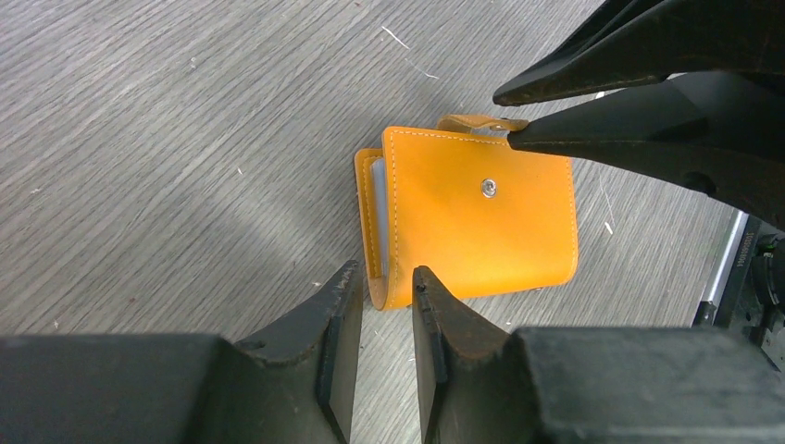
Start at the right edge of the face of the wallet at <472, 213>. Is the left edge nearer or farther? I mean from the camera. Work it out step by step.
Normal (right, down, forward): [0.40, -0.08, -0.91]
Result: Nearer
